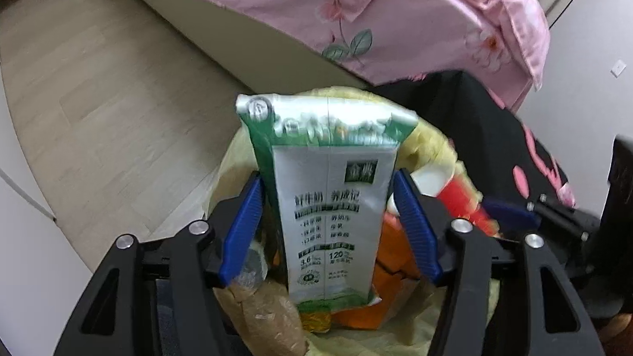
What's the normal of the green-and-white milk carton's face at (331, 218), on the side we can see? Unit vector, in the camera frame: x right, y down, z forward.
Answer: [0.10, 0.41, -0.91]
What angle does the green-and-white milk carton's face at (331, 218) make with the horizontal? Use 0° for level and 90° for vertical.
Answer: 49 degrees
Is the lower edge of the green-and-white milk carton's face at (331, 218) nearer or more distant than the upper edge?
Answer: More distant
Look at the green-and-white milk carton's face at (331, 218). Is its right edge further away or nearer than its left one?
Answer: Further away
